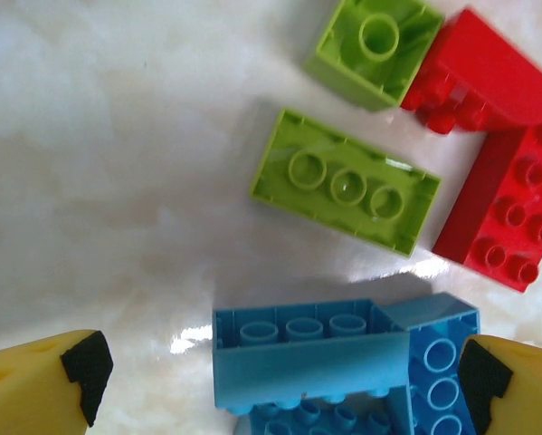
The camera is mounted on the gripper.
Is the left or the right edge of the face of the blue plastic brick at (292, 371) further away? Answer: The right edge.
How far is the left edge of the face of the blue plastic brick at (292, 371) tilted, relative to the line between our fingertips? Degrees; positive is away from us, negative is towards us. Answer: -7
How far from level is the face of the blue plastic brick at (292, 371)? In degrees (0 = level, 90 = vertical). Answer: 5 deg.
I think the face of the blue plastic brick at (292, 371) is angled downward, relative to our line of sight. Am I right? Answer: Yes.
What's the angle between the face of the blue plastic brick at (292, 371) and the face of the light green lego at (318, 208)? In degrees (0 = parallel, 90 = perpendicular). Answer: 9 deg.
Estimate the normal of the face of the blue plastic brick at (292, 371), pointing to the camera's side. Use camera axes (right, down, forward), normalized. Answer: x=0.09, y=0.08, z=-0.99
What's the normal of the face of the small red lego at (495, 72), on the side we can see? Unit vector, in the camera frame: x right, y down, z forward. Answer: x=0.15, y=0.15, z=-0.98
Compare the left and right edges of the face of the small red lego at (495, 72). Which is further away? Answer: The right edge.
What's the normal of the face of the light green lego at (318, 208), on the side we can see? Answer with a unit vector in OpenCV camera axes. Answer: x=0.17, y=0.21, z=-0.96
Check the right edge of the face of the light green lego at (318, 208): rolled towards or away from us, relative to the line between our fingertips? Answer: Away from us.
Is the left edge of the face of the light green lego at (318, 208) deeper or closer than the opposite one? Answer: Closer.
